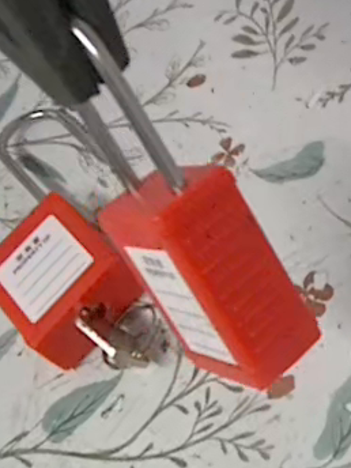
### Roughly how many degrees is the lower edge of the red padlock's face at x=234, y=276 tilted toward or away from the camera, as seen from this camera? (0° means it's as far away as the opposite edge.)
8 deg away from the camera

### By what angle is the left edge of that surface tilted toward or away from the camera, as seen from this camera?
28 deg toward the camera

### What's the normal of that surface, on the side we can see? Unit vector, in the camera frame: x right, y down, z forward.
x=0.42, y=0.08, z=-0.91

